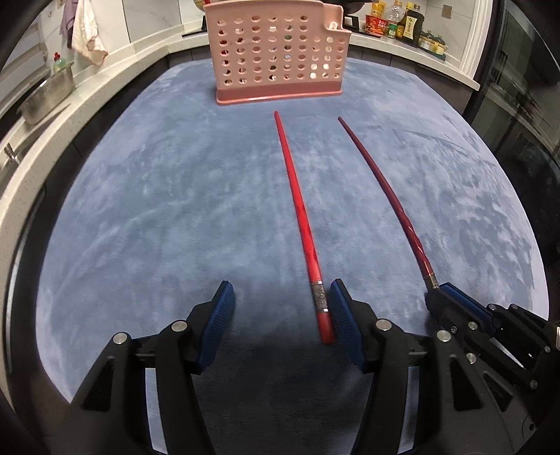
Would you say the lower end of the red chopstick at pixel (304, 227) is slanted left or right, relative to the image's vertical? Right
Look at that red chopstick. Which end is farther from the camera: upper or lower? Upper
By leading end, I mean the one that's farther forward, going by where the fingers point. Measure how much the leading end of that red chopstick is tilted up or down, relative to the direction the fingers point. 45 deg up
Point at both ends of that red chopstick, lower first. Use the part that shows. (328, 344) and (275, 111)
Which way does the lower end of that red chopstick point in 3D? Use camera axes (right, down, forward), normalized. (0.14, 0.86, -0.49)
